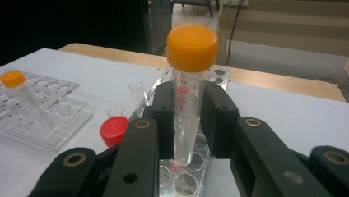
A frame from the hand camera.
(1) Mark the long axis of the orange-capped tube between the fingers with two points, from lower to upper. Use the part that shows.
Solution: [182, 165] and [193, 25]
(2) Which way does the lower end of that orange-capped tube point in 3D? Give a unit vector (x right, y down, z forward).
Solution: [0.00, 0.69, 0.73]
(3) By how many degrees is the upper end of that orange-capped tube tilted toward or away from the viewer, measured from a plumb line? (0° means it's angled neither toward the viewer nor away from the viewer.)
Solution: toward by 7 degrees
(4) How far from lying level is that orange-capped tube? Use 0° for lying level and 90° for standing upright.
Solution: 83 degrees
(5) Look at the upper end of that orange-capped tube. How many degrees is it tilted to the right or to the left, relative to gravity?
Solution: right by 2 degrees
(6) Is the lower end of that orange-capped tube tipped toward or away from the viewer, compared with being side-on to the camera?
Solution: away
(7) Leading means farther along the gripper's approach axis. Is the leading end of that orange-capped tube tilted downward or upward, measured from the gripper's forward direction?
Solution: down
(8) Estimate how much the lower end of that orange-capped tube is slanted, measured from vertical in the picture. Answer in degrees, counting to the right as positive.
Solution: -4
